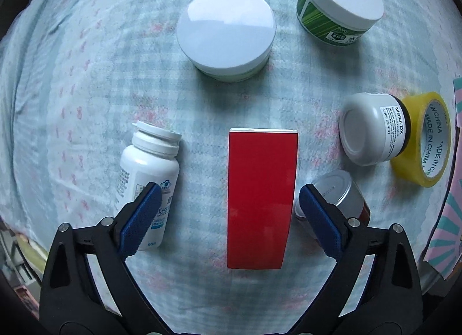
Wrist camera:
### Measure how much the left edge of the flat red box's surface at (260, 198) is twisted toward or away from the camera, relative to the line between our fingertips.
9° away

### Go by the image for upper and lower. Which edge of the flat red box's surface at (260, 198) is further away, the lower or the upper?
lower

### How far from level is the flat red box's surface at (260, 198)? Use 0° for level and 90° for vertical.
2°

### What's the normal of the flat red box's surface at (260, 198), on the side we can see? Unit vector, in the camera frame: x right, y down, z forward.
(-0.14, 0.19, -0.97)

